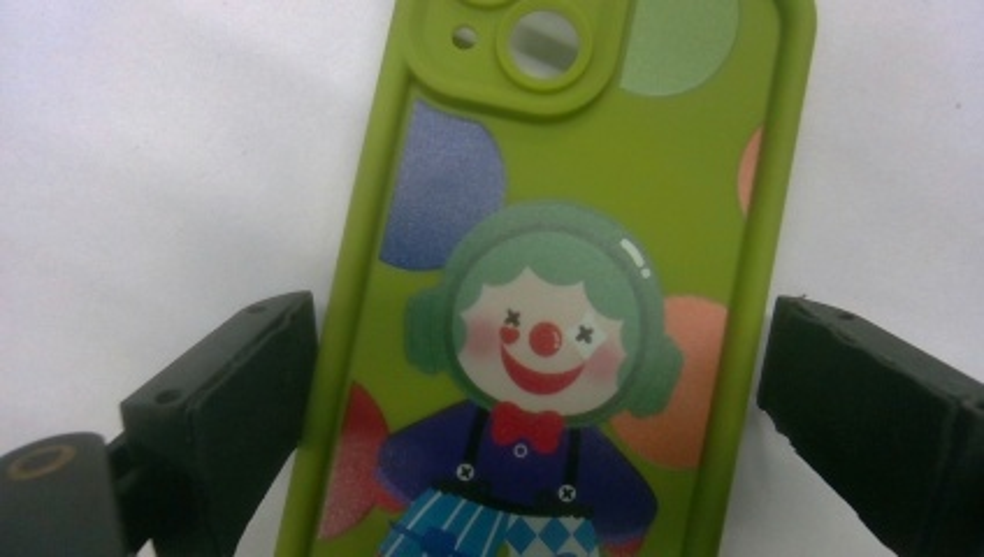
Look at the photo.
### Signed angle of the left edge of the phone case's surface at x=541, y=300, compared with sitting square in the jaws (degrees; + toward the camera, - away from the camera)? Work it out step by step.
Normal (right, down, forward): x=0.02, y=-0.03, z=-1.00
Line between the fingertips: x=1.00, y=0.01, z=0.01
Result: 1

